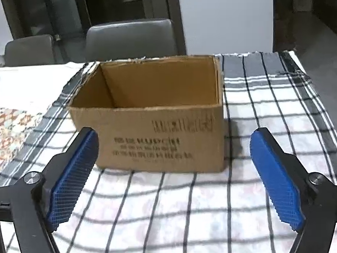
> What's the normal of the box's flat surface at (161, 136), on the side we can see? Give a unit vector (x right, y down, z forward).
(-0.14, 0.70, -0.70)
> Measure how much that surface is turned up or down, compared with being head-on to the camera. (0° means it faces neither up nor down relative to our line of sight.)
Down by 48°.
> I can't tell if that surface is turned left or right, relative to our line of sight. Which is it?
Left.
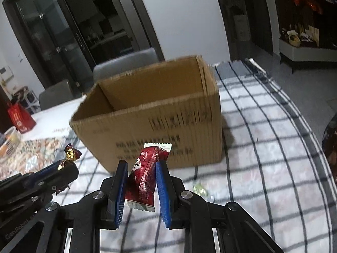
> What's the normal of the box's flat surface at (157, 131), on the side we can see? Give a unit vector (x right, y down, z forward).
(-0.02, 0.69, -0.73)
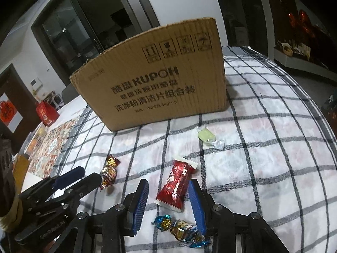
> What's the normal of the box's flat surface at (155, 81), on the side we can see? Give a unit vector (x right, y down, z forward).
(-0.05, 0.74, -0.67)
